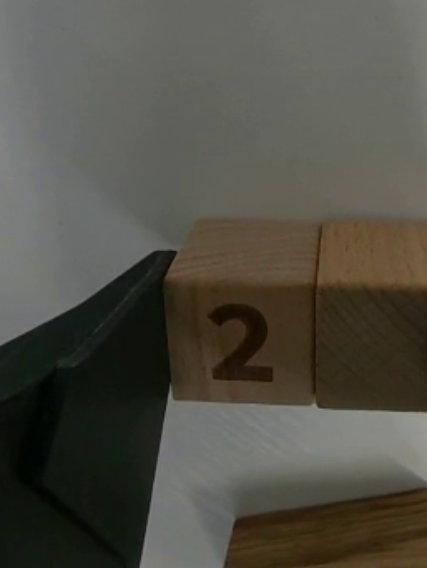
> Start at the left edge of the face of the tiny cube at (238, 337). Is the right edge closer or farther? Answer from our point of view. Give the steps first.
Normal (right, down, forward): [-0.18, 0.48, -0.86]
Result: Closer
